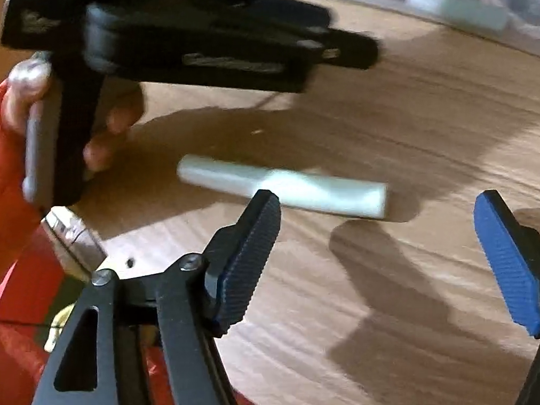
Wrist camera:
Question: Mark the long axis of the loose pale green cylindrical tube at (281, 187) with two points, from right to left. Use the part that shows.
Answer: (387, 203) and (177, 164)

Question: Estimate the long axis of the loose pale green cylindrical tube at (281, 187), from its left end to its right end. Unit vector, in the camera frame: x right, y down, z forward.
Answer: [0.86, 0.17, -0.49]

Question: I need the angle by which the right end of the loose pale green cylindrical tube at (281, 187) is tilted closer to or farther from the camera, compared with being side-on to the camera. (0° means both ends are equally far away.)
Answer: 31 degrees closer.

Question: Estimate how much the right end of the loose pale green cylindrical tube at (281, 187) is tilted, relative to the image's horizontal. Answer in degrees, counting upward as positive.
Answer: -10

